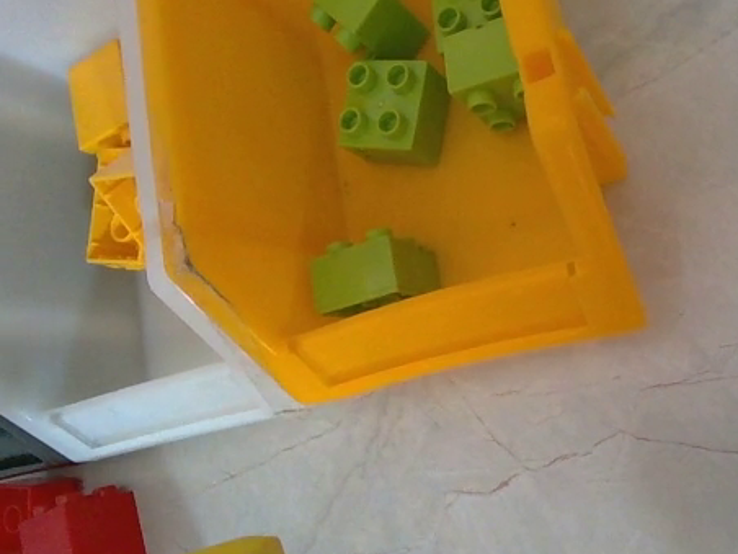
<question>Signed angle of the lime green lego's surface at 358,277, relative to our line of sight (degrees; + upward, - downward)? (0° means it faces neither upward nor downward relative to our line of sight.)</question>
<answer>10</answer>
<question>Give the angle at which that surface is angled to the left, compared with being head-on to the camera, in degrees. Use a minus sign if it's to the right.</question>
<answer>35</answer>
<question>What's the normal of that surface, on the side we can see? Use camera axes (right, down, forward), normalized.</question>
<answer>(-0.56, -0.15, -0.82)</answer>
